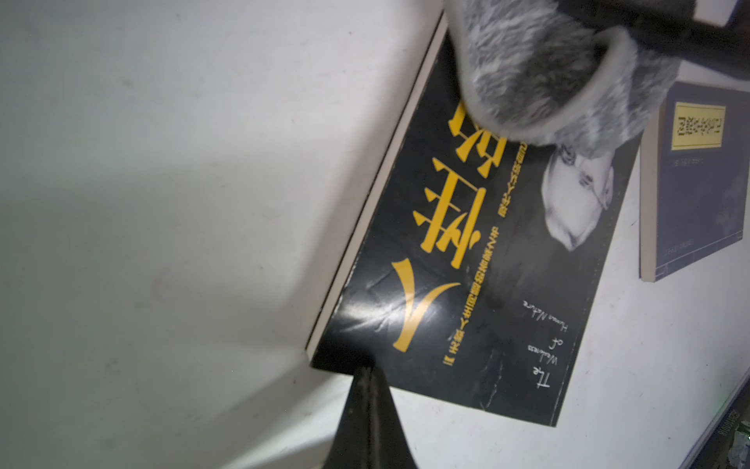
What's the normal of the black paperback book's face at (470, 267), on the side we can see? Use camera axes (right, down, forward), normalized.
x=0.41, y=0.07, z=-0.91
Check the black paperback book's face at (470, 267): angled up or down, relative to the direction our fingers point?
Up.
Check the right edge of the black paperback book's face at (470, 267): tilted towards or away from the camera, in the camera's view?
Away.
